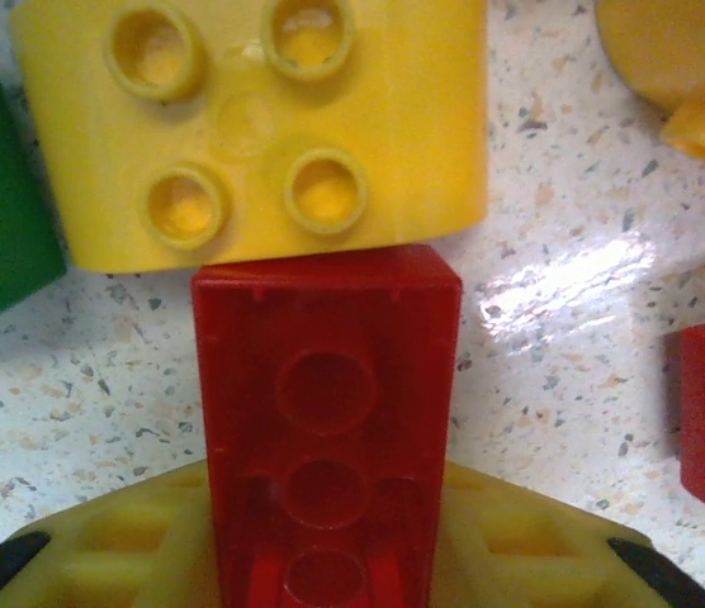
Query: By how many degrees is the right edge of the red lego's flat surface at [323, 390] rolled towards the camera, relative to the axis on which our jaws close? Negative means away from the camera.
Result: 0
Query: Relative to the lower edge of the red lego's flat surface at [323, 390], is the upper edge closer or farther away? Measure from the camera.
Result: closer
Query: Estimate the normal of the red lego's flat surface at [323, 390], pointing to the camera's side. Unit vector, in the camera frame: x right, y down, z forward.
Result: [0.05, 0.32, -0.95]
